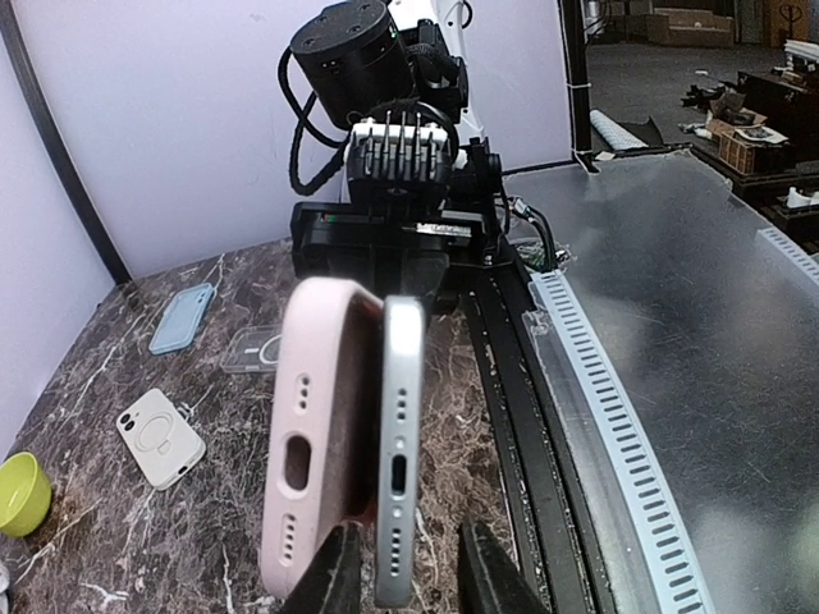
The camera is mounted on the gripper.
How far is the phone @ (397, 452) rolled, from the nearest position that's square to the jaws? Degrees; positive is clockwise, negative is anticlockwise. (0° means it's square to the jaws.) 4
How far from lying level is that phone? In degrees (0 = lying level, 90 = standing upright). 41 deg
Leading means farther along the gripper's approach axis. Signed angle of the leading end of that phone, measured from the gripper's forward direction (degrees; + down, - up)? -57
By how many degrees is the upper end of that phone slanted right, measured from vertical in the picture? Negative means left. 2
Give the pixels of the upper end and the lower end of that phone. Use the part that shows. (403, 297) and (391, 607)
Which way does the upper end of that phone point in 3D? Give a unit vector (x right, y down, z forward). (0.04, -0.99, 0.17)
